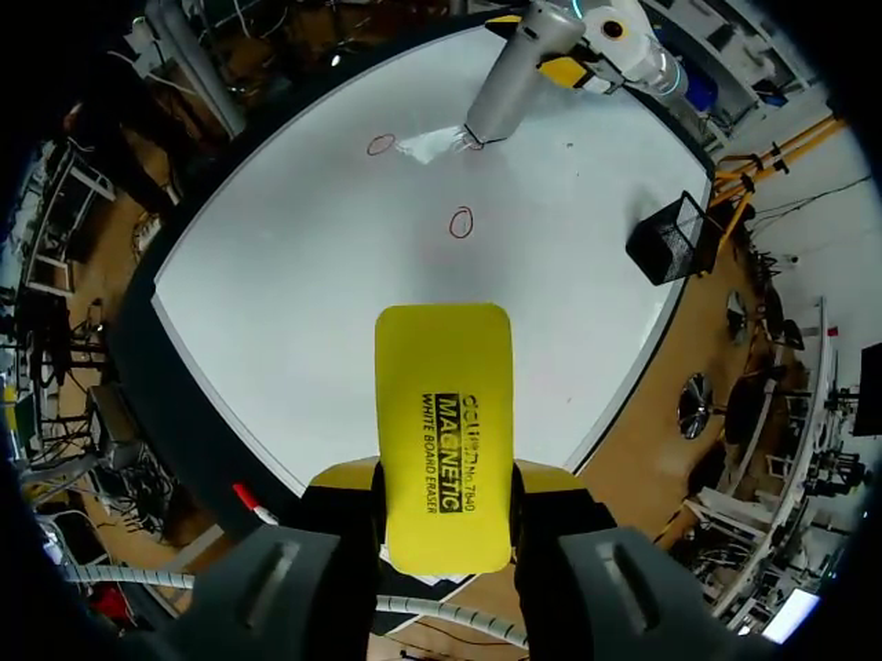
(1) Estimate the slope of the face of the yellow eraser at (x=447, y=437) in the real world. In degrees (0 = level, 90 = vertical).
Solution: 6 deg.
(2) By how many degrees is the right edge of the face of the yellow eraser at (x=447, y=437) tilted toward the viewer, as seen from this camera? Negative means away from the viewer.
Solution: -1
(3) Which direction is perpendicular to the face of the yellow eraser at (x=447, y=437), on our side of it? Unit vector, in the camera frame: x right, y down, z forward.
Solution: (0.00, -0.17, -0.99)
